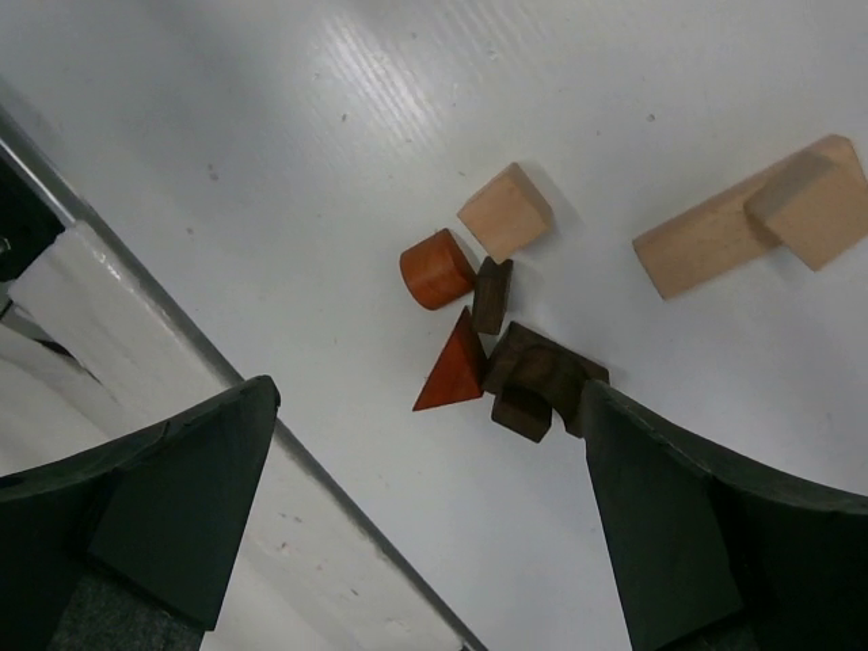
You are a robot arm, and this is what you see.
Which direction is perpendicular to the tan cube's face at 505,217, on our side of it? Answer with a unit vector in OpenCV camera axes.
x=-0.22, y=0.43, z=-0.87
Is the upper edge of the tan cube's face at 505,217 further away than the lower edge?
No.
